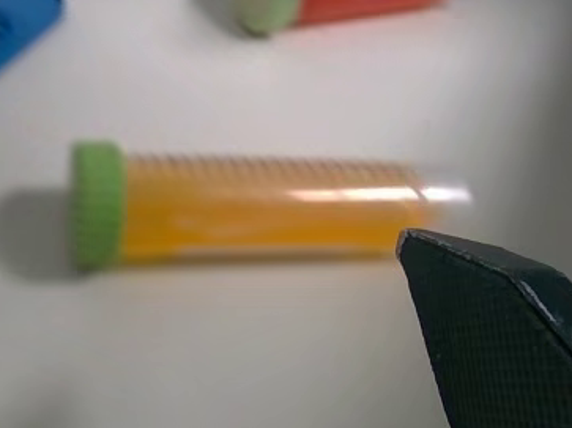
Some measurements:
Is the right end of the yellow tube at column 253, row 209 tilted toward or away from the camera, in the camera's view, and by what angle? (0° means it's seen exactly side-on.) away by 26 degrees
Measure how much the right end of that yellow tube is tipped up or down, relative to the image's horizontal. up by 1 degree
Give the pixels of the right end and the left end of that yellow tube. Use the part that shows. column 459, row 207 and column 68, row 211
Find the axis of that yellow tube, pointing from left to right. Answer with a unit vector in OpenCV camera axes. (0.90, -0.02, 0.44)
